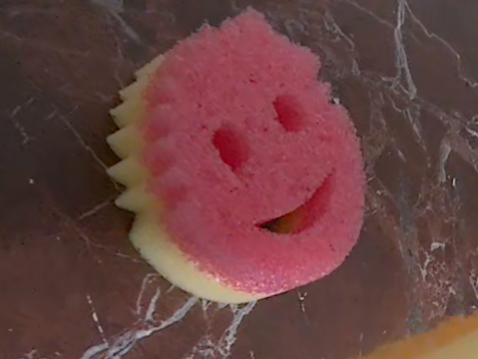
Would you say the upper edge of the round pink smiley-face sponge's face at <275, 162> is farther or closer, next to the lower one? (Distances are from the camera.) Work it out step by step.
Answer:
Normal (right, down, forward): x=0.58, y=-0.29, z=-0.76
Result: farther
